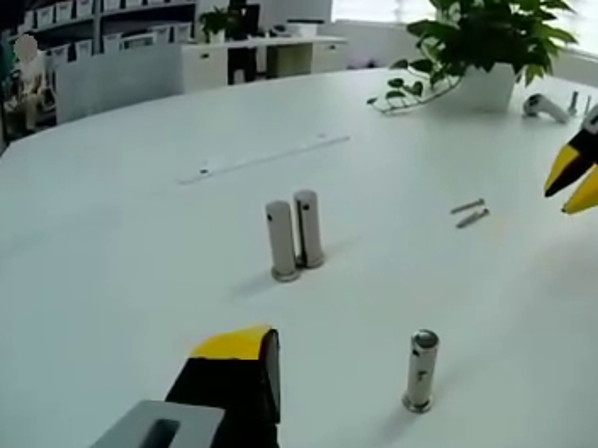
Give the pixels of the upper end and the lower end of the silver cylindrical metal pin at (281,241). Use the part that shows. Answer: (277,200) and (287,281)
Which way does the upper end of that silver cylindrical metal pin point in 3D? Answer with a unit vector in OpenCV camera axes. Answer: [-0.06, -0.85, -0.52]
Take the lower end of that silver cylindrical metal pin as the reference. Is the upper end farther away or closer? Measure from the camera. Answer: Closer
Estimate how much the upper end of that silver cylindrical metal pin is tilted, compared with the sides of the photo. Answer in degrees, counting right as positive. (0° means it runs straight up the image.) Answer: -7
